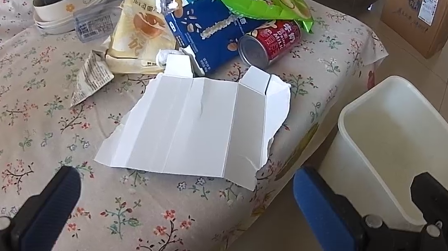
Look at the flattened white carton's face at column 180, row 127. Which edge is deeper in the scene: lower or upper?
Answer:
The upper edge.
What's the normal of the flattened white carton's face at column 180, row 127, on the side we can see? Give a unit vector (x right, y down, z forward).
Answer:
(-0.02, -0.55, -0.84)
